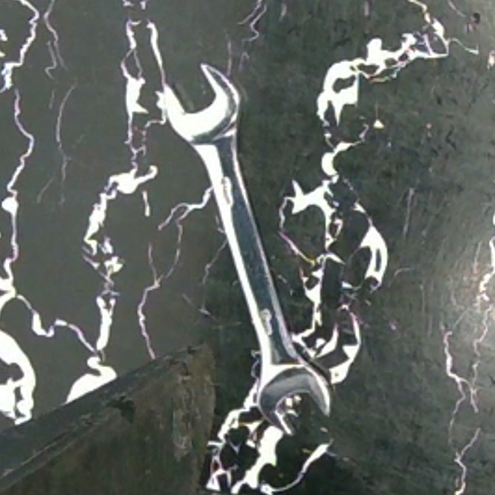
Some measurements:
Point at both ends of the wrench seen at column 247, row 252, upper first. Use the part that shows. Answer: column 192, row 68 and column 302, row 429
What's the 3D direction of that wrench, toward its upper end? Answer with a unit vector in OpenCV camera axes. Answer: x=-0.28, y=-0.95, z=-0.14
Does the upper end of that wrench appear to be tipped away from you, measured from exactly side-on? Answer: nope
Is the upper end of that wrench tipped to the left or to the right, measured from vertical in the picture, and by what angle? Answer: 17 degrees left
